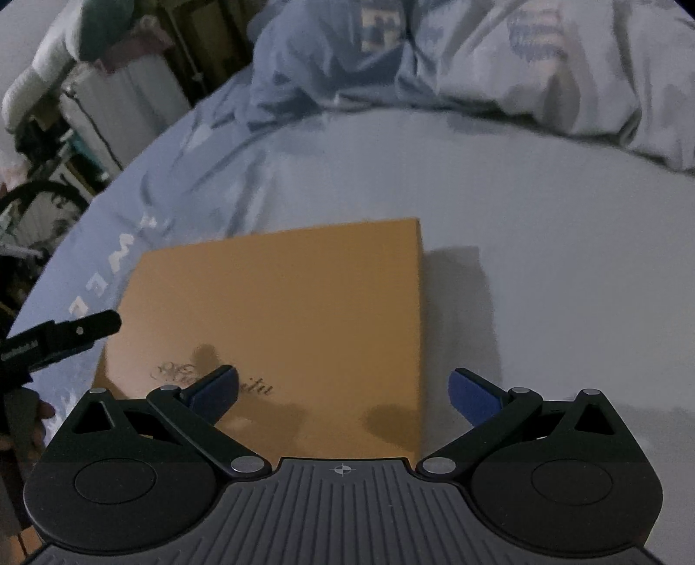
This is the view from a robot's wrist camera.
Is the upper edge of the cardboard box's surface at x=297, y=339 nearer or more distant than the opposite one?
More distant.
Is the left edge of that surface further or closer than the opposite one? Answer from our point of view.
Further.
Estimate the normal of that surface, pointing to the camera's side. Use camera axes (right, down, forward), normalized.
x=-0.24, y=-0.52, z=-0.82
